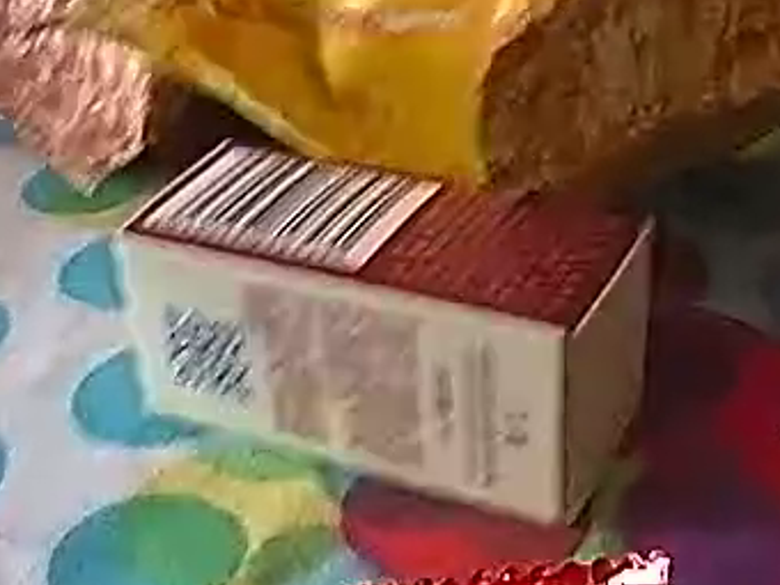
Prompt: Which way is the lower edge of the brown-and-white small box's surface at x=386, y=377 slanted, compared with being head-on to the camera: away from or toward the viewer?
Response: Away

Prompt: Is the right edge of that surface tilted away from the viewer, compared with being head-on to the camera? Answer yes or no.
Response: No

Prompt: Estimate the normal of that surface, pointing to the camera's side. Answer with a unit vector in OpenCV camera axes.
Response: (-0.45, 0.49, -0.75)

